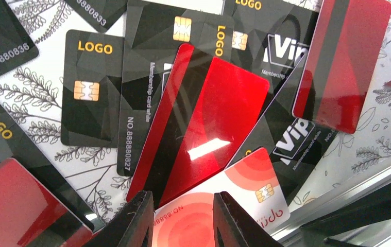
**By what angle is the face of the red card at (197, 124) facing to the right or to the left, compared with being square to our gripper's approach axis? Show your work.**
Normal (right, down, forward): x=0.28, y=0.11, z=-0.95
Fingers: x=-0.05, y=-0.42, z=0.90
Result: 14 deg to the right

